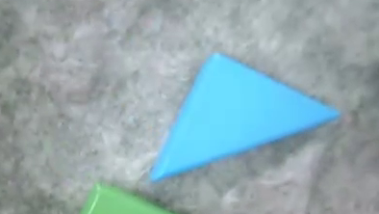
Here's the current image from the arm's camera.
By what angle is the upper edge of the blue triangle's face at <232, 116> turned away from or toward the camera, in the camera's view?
Toward by 2 degrees.
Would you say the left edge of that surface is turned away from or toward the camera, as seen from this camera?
Toward.
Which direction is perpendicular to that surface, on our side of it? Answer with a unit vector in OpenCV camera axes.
x=0.18, y=0.02, z=-0.98
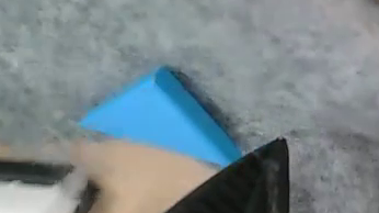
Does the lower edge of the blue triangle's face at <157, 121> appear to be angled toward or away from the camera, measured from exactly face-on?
Away.
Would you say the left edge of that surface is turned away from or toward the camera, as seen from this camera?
Away.
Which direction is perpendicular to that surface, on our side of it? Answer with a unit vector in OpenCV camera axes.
x=-0.36, y=0.63, z=-0.69
